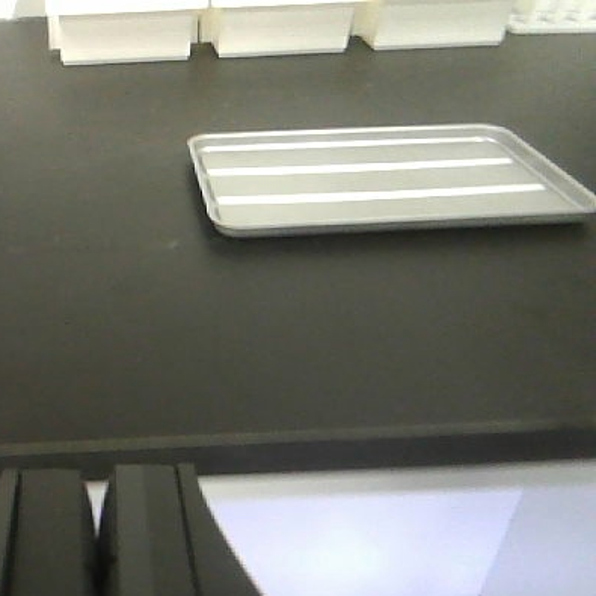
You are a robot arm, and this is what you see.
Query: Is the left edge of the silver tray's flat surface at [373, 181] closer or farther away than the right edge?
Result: Closer
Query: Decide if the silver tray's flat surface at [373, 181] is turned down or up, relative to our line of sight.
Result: Up
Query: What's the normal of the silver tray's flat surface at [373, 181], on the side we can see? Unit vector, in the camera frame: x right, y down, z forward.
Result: (0.11, -0.82, -0.56)
